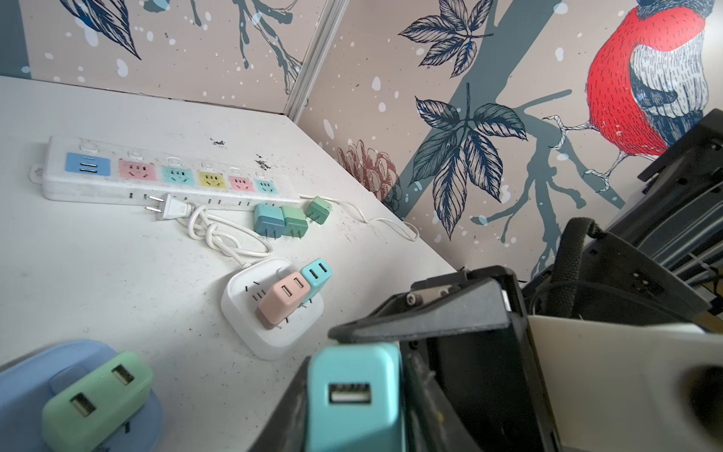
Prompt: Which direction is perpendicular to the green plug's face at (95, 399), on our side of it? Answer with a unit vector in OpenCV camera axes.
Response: (0.57, -0.66, -0.48)

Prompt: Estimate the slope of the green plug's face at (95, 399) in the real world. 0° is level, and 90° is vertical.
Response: 4°

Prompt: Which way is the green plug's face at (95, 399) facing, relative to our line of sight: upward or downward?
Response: Up

